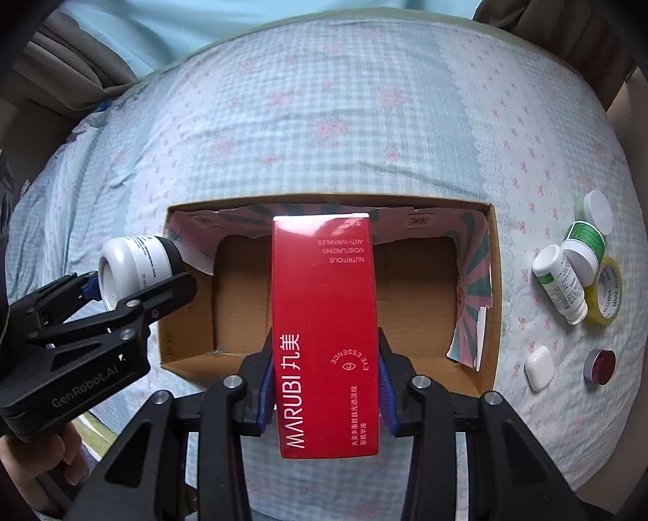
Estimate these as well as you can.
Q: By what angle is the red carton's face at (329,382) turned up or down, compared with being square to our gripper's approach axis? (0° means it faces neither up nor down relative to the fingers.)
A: 26 degrees up
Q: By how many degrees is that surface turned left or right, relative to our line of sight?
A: 1 degree right
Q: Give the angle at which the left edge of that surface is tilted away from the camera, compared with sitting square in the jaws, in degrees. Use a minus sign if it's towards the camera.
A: 0
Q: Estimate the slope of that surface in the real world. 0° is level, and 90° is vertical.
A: 13 degrees
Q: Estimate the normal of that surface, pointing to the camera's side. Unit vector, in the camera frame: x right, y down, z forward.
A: [0.00, -0.23, -0.97]
